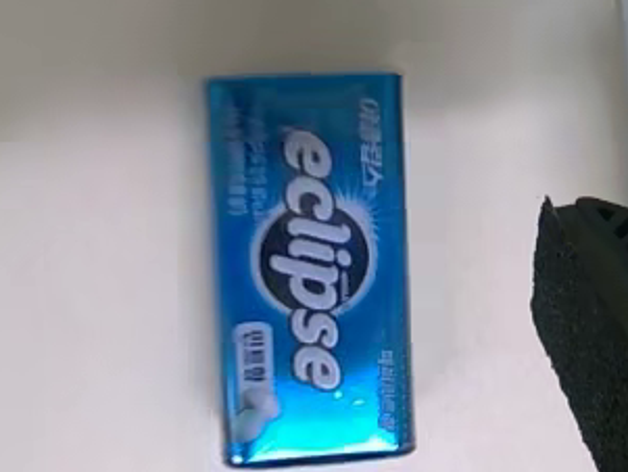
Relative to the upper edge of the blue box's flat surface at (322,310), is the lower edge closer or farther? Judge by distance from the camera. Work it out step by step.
Normal (right, down, forward): x=0.07, y=0.12, z=-0.99
Result: farther

